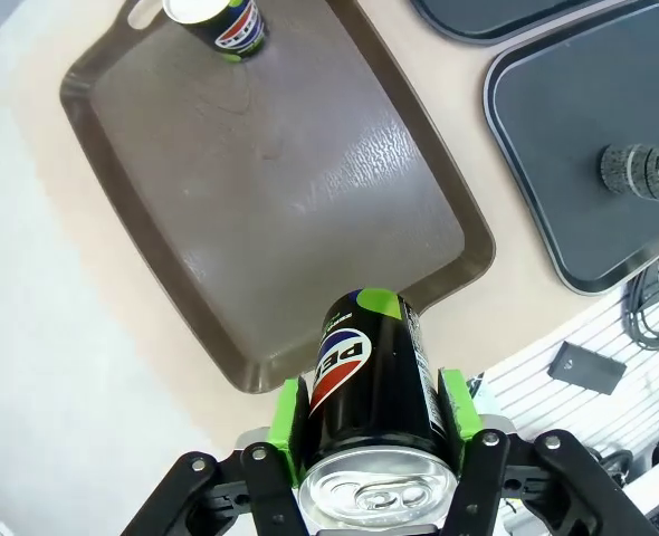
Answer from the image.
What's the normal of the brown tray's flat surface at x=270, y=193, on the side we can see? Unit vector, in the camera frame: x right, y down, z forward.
(-0.06, 0.26, -0.96)

